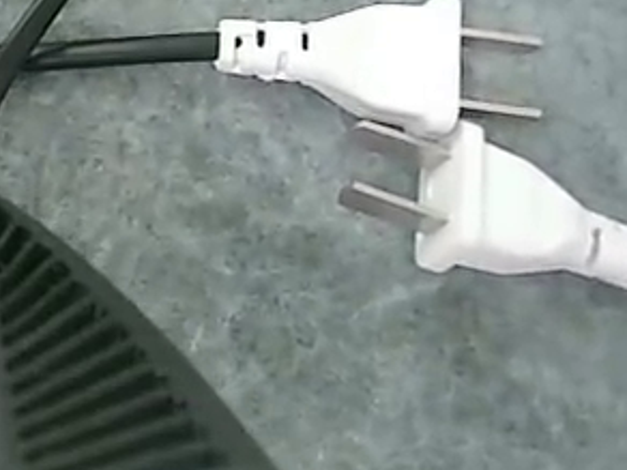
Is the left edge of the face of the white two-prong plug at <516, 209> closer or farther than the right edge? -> Closer
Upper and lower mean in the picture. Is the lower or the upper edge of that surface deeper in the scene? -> The upper edge
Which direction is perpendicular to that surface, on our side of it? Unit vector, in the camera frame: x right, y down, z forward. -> [0.43, -0.21, -0.88]
